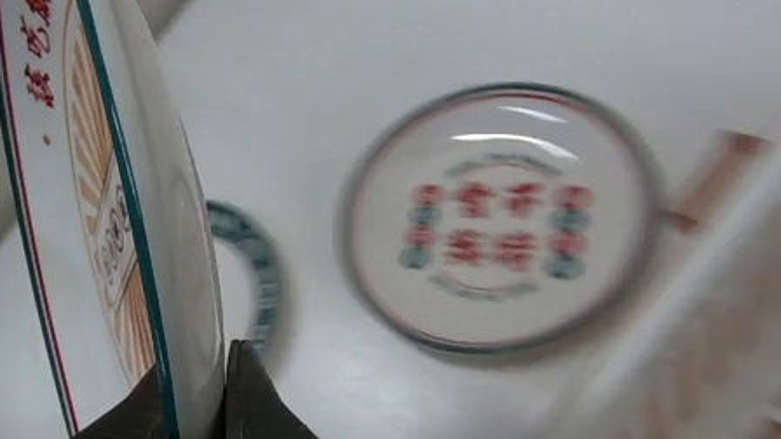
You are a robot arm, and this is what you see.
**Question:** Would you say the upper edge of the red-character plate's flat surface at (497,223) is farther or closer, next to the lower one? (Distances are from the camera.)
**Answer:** farther

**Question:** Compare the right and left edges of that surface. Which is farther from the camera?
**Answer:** left

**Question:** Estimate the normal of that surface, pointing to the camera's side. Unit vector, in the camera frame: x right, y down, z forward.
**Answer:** [-0.29, -0.45, -0.85]

